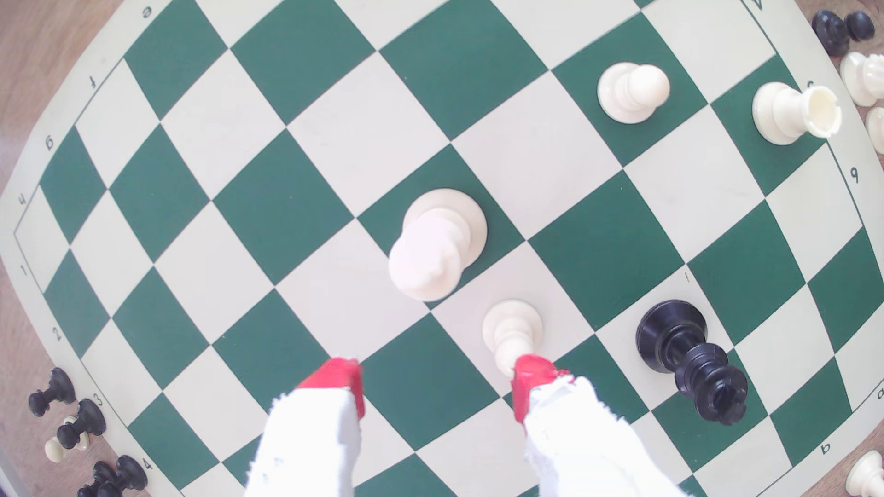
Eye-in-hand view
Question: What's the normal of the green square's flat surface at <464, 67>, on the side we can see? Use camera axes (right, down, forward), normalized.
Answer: [-0.09, 0.19, -0.98]

